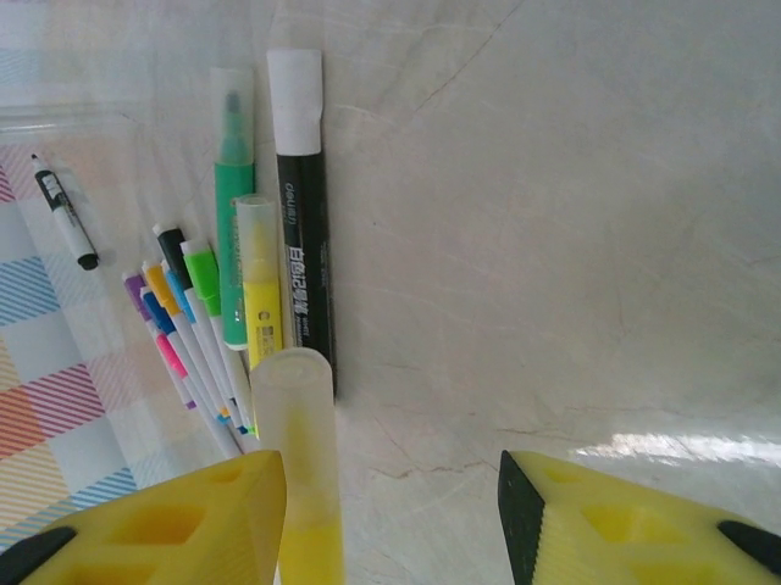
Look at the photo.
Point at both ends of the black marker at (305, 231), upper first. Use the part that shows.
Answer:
(289, 50) and (320, 395)
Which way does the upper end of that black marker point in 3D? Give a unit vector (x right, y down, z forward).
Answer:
[-0.02, -0.92, -0.39]
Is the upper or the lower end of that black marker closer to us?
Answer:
the upper end
